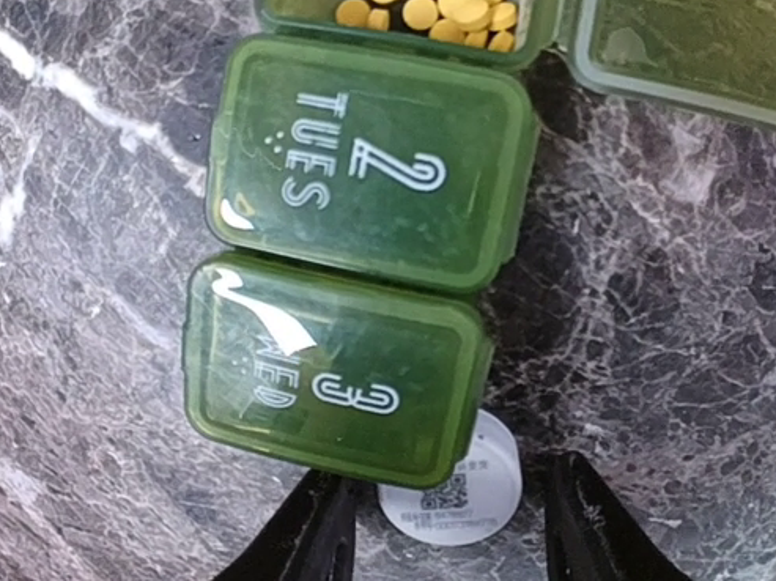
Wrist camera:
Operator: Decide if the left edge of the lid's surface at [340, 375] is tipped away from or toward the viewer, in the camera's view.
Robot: away
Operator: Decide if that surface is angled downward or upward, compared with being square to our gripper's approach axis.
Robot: up
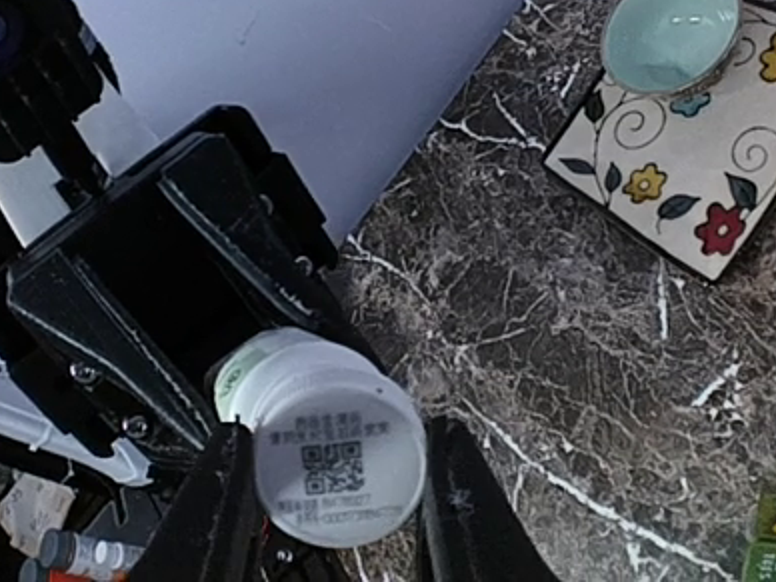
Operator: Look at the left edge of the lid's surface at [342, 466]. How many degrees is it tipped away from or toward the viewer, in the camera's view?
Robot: 7 degrees toward
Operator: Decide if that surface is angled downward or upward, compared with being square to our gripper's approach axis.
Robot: up
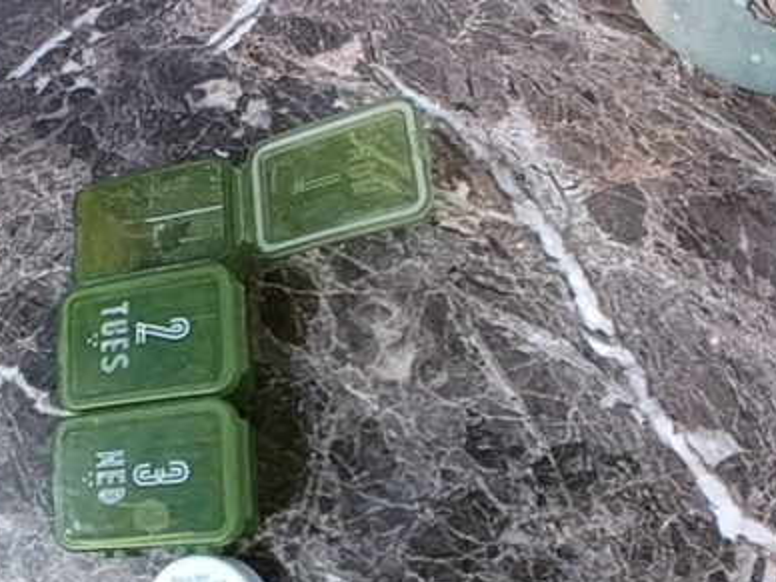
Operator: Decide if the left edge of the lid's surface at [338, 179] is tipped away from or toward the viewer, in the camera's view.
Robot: away
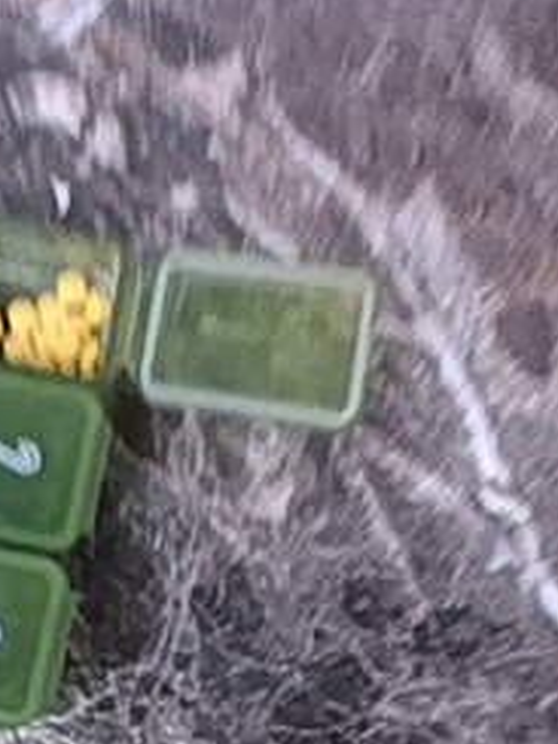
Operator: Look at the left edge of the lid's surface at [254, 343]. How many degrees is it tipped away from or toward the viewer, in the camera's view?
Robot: 6 degrees away
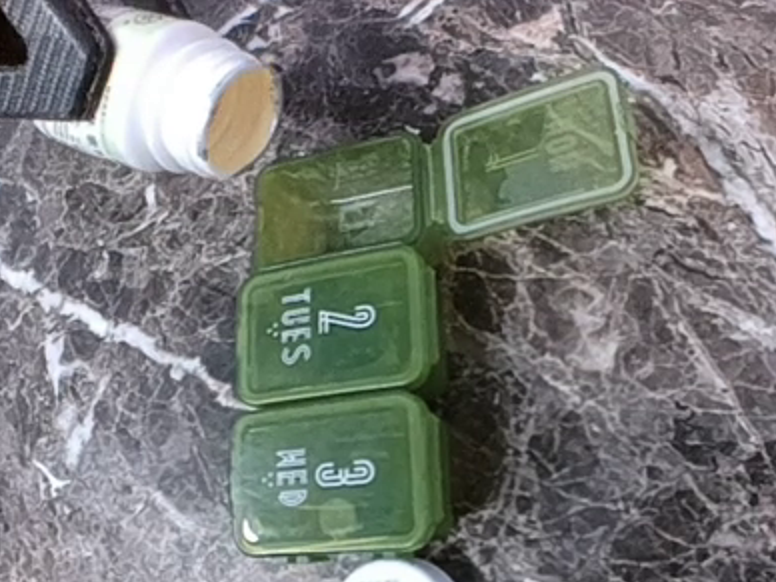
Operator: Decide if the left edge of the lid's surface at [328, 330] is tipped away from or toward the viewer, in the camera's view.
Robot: away
